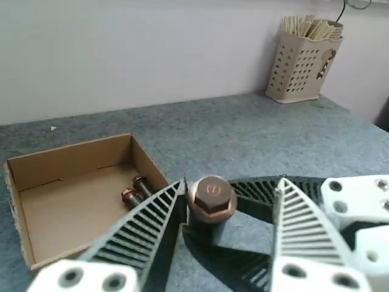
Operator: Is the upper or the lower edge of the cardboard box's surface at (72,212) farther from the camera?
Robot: Upper.
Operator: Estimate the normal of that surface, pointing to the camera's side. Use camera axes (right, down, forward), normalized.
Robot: [0.16, -0.79, -0.59]
